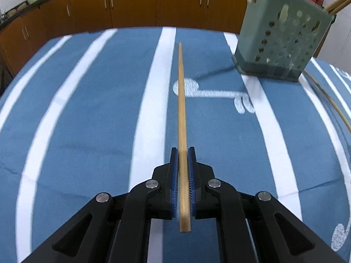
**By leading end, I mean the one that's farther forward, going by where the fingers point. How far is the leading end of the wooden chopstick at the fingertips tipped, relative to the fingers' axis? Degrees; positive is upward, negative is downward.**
29

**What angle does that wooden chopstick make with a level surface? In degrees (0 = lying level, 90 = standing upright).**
6°

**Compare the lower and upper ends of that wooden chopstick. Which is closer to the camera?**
The lower end

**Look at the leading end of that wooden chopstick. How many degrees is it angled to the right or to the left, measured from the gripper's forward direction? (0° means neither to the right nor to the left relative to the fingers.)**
To the left by 1°

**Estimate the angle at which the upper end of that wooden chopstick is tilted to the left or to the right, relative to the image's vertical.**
To the left by 2°

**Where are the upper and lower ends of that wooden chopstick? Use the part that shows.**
(179, 43) and (186, 232)

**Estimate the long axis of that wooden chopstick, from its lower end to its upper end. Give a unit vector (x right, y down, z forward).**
[0.00, -0.78, 0.62]

